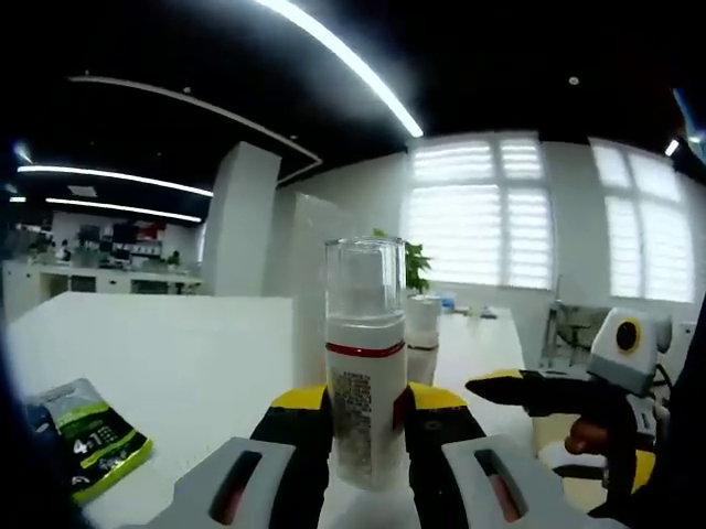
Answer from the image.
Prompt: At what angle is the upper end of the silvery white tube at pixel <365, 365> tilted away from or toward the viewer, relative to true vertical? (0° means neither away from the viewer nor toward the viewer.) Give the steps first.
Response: Ends: upper <364, 237>; lower <365, 490>
Axis, lower to upper (right, down, forward): (0.00, -1.00, 0.05)
Up: (0.08, -1.00, 0.06)
Result: toward the viewer by 1 degree

